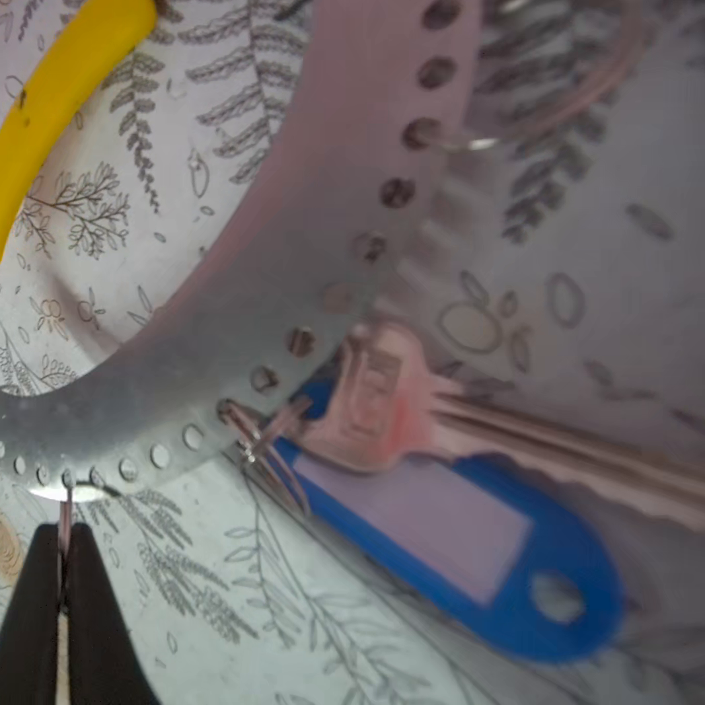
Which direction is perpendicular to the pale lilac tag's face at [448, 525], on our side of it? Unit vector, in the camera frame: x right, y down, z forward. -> [-0.18, 0.17, -0.97]
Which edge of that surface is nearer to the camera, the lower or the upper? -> upper
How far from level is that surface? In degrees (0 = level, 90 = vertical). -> 4°
